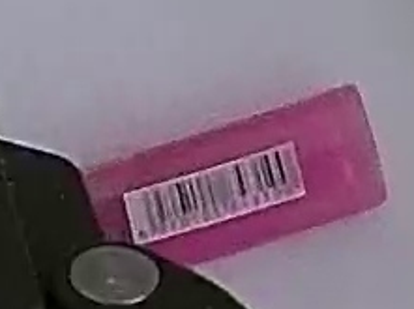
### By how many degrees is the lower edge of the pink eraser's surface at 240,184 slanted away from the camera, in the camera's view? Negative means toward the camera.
1

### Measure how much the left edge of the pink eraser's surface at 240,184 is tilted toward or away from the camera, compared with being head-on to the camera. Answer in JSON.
{"direction": "away", "degrees": 1}

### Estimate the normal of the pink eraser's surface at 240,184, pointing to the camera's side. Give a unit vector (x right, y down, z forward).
(-0.04, -0.01, -1.00)

